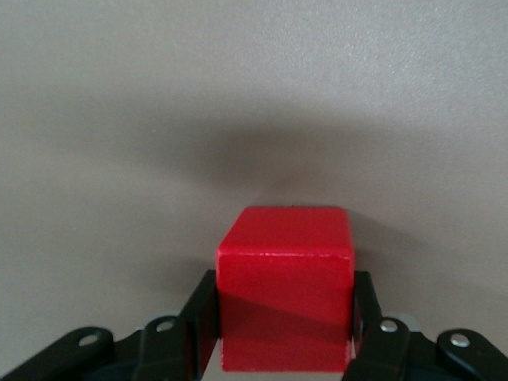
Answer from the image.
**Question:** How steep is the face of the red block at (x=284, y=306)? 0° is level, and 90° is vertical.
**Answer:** 1 degree

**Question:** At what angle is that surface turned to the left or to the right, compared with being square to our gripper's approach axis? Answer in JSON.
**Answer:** {"direction": "left", "degrees": 2}

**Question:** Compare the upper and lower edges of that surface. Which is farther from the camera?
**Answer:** the lower edge

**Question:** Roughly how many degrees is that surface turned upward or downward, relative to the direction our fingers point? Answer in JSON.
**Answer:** {"direction": "down", "degrees": 6}

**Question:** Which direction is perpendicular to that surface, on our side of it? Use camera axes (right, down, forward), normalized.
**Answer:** [-0.17, 0.31, -0.94]

